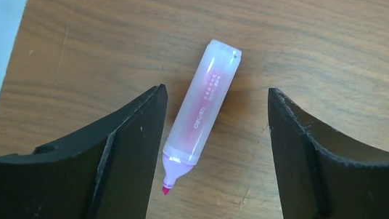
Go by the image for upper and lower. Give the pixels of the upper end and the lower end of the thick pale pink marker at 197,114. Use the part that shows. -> 226,44 and 163,193
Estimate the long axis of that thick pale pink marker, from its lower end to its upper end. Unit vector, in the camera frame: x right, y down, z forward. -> (0.38, -0.91, -0.16)
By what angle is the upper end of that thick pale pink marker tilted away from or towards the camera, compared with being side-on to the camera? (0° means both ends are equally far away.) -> towards by 10°
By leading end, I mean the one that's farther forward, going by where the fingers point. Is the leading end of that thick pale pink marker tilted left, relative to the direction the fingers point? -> no
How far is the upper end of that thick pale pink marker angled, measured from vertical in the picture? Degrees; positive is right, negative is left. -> 23
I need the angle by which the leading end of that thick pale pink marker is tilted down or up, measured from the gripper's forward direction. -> up by 37°
